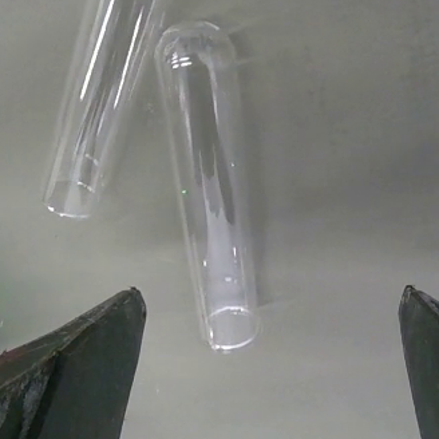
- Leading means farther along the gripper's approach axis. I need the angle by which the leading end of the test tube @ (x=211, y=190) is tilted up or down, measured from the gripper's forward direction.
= 74 degrees up
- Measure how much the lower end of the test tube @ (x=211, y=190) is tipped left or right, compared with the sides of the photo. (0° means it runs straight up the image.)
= 6 degrees right
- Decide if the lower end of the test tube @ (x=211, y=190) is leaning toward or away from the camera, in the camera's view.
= away from the camera
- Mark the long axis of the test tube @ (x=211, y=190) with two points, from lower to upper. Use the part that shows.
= (x=229, y=351) and (x=194, y=22)
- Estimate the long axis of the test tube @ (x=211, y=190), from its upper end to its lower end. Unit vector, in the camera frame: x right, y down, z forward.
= [0.08, 0.84, 0.54]
